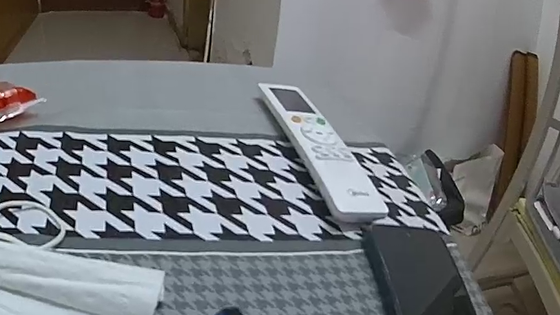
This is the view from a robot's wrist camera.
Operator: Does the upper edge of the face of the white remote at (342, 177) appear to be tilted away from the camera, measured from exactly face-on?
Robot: yes
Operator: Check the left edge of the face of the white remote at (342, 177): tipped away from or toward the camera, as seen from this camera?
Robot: toward the camera
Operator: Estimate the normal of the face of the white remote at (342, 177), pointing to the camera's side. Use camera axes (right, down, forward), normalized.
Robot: [0.26, -0.80, -0.54]
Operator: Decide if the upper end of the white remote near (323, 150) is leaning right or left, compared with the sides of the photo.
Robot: left
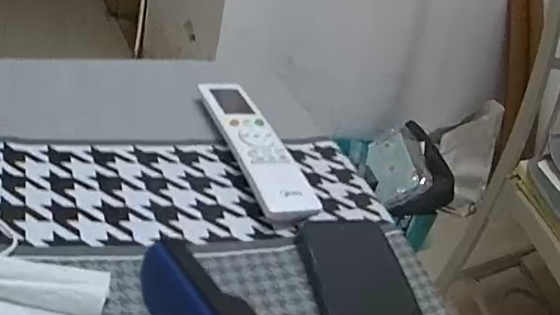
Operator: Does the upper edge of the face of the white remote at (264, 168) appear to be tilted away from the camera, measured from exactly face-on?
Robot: yes
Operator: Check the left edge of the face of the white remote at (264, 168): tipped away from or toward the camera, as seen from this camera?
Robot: toward the camera
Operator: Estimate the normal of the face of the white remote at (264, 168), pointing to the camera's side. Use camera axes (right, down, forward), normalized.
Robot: [0.27, -0.82, -0.51]
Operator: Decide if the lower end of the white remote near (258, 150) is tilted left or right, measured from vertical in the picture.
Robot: right
